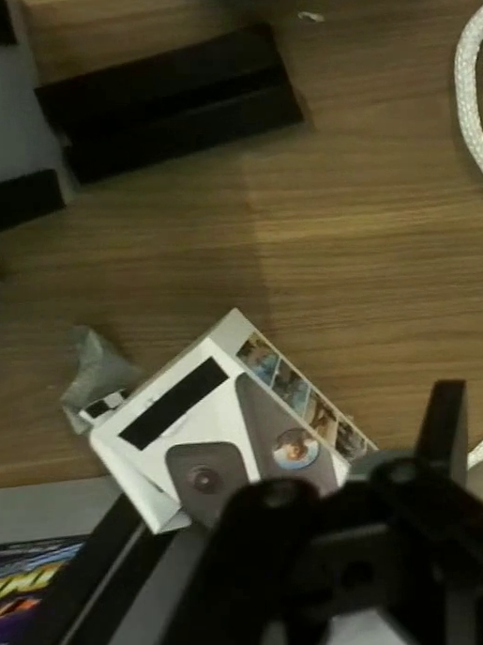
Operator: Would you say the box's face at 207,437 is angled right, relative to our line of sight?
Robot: No
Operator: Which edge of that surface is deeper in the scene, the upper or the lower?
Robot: Lower
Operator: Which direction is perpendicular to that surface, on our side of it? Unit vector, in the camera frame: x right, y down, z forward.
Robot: [-0.30, 0.35, -0.89]
